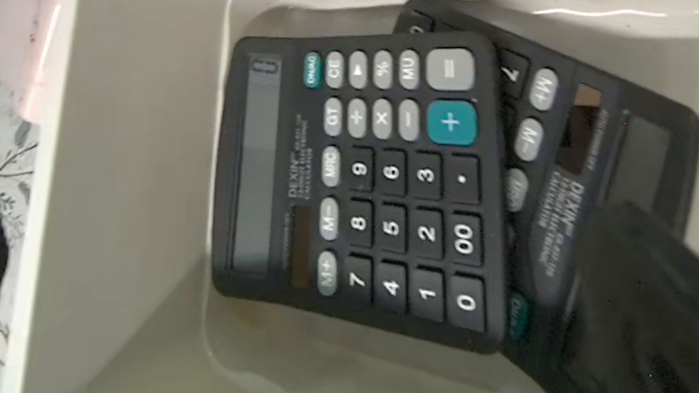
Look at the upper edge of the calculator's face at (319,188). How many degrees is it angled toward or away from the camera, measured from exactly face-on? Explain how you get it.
Normal (right, down, forward): (-0.43, 0.08, -0.90)
Result: 4° toward

